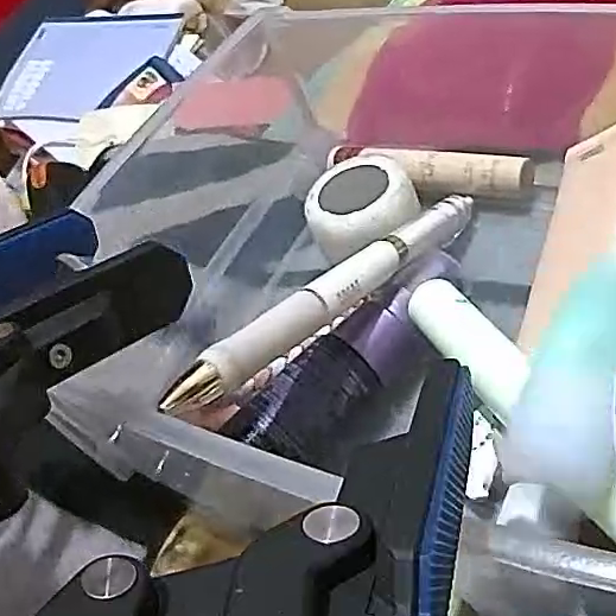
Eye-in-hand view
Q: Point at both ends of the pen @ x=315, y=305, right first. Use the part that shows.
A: x=472, y=201 and x=161, y=411
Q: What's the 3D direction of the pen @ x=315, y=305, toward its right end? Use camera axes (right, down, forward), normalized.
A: x=0.61, y=-0.41, z=0.68
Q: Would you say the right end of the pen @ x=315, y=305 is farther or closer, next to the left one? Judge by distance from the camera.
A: farther
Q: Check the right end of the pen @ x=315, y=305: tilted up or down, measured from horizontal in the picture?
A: up
